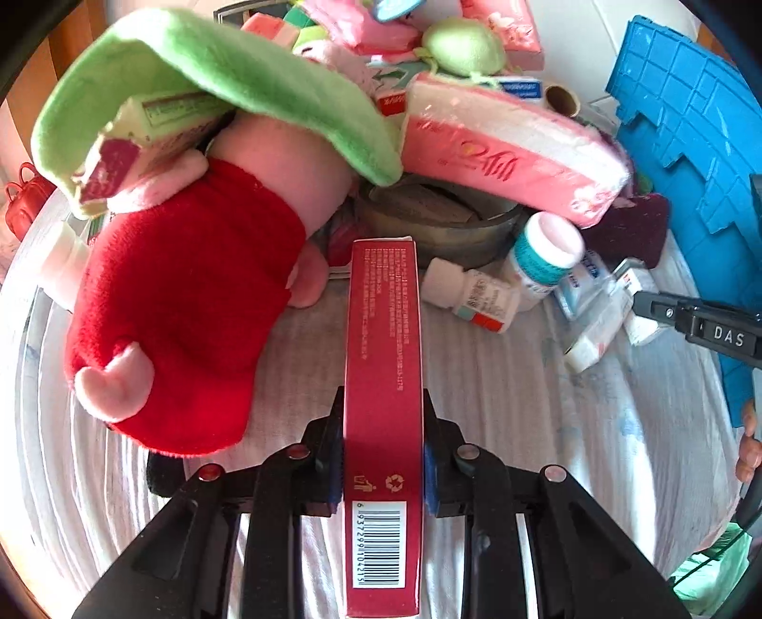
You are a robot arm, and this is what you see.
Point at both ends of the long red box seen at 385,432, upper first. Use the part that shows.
381,239 and 387,618
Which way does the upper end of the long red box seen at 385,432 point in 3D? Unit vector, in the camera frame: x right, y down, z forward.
x=-0.01, y=-0.89, z=0.45
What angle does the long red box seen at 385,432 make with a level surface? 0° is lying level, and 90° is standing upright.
2°
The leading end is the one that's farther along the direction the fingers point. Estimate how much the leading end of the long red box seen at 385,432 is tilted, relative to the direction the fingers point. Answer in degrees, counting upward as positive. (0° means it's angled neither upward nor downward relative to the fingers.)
50
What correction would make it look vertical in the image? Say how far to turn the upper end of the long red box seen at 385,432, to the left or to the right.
turn it 1° right
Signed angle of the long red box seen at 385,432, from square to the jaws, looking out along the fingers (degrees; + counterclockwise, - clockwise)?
1
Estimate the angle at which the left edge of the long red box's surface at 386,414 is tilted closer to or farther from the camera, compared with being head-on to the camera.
0°
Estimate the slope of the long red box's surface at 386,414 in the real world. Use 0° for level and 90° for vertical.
4°
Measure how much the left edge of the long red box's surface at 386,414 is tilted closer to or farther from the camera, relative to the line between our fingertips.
2° farther
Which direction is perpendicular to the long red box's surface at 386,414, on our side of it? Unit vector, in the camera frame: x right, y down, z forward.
x=-0.02, y=-0.46, z=-0.89
